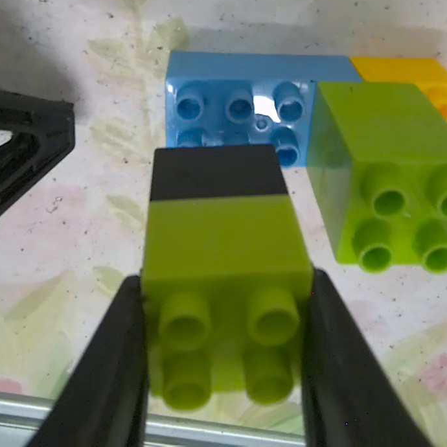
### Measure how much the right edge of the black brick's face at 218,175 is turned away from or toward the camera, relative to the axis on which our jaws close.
1 degree toward

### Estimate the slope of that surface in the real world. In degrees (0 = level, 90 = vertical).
88 degrees

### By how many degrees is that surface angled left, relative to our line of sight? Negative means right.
1

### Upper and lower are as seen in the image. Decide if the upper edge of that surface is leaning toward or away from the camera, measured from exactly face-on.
away

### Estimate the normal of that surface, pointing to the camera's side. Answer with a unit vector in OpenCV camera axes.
[0.00, -0.71, -0.71]

